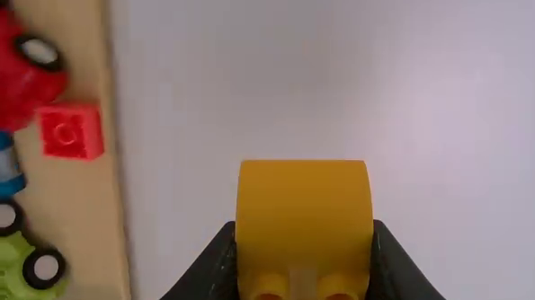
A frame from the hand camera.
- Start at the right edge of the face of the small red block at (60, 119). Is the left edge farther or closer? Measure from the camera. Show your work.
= Normal (right, down, forward): [-0.21, 0.40, -0.89]
Result: Farther.
